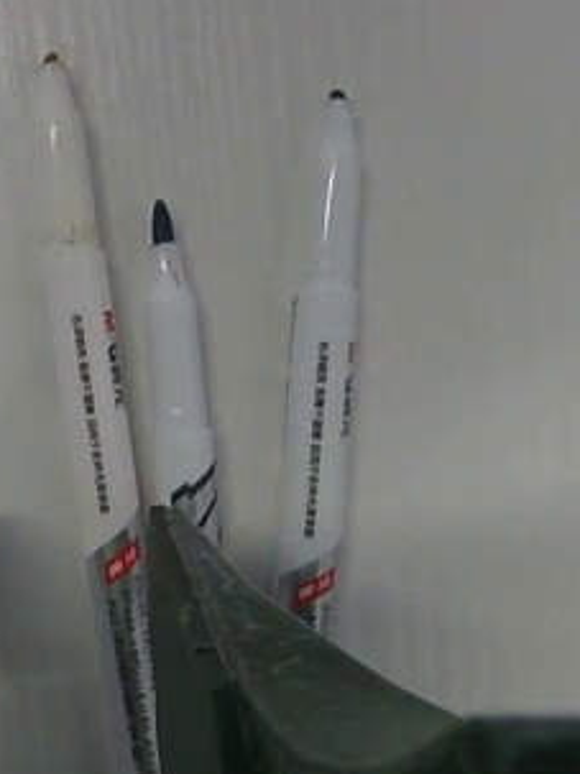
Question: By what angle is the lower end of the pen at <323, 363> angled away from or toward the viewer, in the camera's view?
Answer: Toward the viewer by 2 degrees.

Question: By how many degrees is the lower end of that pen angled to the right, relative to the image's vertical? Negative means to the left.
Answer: -5

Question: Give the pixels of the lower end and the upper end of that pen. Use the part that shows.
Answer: <301, 627> and <344, 90>

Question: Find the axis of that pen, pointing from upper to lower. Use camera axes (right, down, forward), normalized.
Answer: x=-0.08, y=1.00, z=0.00

